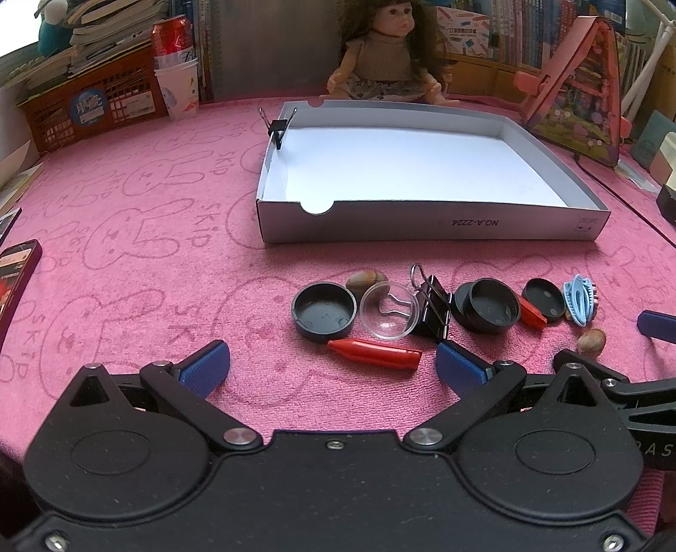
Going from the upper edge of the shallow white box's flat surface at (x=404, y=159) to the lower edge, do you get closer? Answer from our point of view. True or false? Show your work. Normal (right, down, forward): (0.02, -0.67, -0.74)
Result: true
